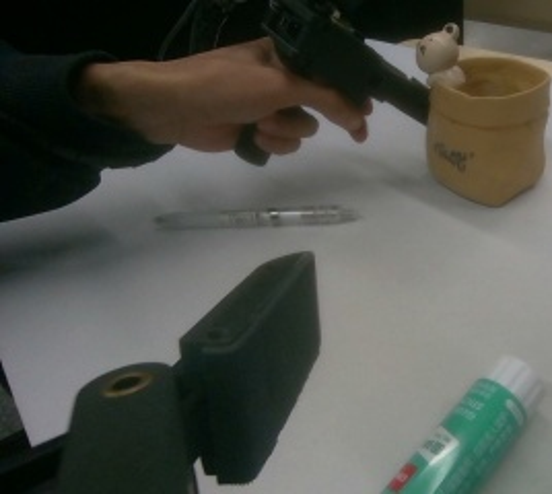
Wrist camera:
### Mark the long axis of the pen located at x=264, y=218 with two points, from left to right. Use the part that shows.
x=155, y=223 and x=359, y=213

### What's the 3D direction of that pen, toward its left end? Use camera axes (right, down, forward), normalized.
(-0.92, 0.04, 0.40)

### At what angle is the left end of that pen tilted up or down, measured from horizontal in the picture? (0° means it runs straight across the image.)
Down by 3 deg.

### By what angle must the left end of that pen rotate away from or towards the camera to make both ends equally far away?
Turn it towards the camera by 26 deg.

